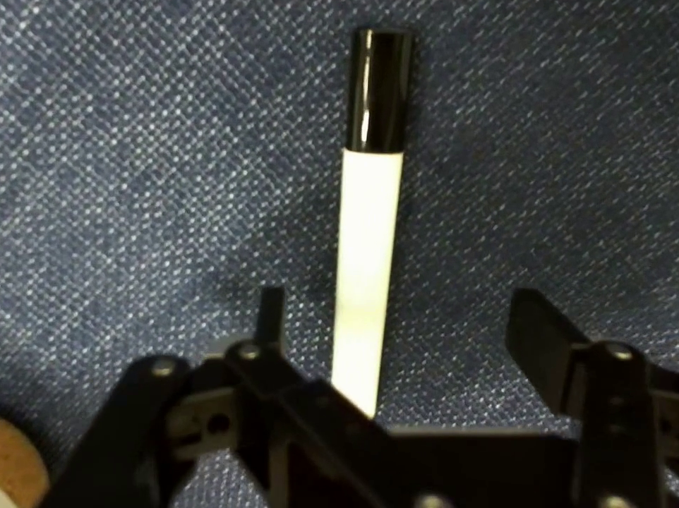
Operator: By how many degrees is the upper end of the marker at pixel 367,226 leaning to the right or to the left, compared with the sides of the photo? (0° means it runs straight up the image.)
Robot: Right by 5 degrees.
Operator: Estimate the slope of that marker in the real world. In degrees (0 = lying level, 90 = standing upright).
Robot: 0 degrees.
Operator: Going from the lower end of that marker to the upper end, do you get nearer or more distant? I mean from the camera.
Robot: Nearer.
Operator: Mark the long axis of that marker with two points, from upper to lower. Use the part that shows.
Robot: 383,28 and 352,415
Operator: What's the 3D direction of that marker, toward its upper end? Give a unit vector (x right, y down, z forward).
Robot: (0.06, -0.92, -0.38)
